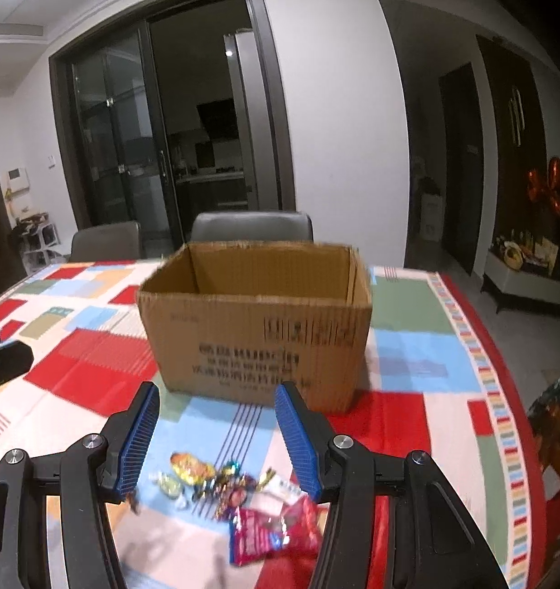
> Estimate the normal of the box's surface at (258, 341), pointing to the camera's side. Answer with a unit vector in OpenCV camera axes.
(-0.14, 0.50, -0.85)
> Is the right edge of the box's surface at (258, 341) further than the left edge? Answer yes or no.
No.
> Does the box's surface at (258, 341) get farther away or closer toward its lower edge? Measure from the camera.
Farther away.
